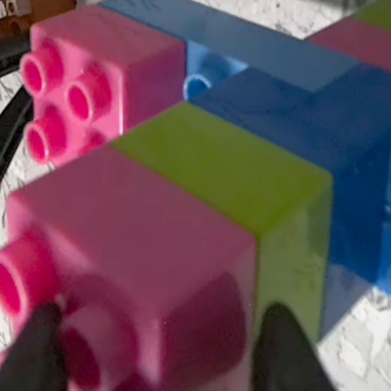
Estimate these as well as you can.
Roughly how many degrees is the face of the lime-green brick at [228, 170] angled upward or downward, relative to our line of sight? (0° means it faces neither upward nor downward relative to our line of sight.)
57 deg upward.
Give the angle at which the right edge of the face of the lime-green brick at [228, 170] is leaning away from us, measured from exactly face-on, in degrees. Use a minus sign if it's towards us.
5
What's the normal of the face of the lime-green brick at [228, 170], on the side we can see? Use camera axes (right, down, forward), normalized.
(0.03, -0.82, -0.57)
